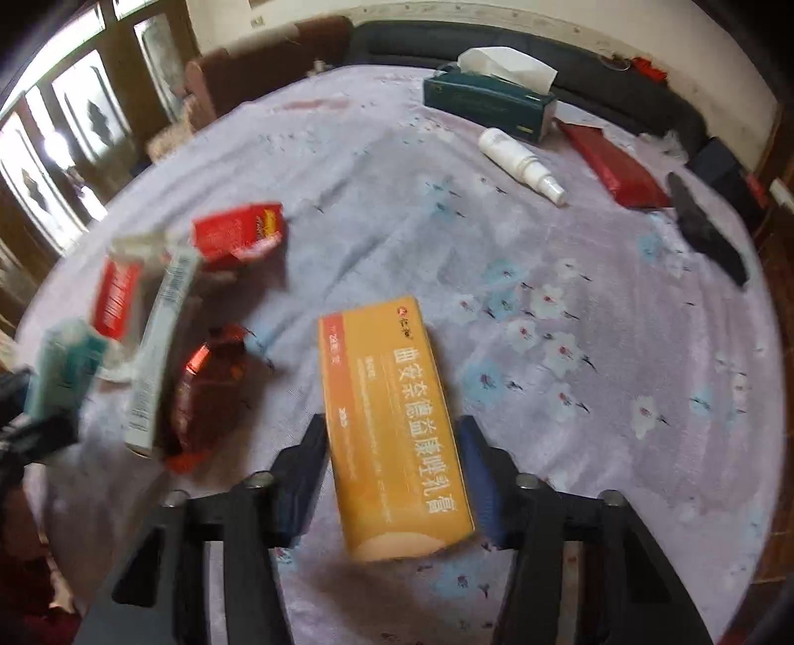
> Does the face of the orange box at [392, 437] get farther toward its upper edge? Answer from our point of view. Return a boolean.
true
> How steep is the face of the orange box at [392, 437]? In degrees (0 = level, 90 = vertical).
3°
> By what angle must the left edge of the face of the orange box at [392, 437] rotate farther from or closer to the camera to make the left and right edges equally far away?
turn it closer to the camera by 3°
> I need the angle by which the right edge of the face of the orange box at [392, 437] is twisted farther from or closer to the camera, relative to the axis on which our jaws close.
closer to the camera by 3°
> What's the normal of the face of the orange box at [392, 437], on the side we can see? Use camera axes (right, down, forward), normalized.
[-0.03, -0.55, -0.83]
